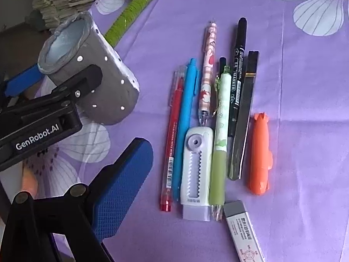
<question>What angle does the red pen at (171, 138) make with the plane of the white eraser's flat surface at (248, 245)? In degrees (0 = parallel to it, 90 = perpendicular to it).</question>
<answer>0 degrees</answer>
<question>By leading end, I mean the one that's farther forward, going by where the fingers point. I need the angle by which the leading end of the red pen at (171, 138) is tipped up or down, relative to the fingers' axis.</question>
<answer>up by 38 degrees</answer>
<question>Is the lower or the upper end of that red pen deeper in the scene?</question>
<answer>upper</answer>
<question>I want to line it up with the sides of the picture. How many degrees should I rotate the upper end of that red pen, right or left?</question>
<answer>turn it left by 6 degrees</answer>
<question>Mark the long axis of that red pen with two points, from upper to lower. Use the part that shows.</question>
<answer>(181, 65) and (165, 211)</answer>
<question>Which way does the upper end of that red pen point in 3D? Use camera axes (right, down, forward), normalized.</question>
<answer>x=0.12, y=-0.92, z=0.37</answer>
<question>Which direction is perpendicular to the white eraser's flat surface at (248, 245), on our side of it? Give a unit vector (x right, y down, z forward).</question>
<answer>x=-0.37, y=-0.38, z=-0.85</answer>
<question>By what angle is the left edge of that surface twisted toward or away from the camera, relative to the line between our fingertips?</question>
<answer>away by 5 degrees</answer>
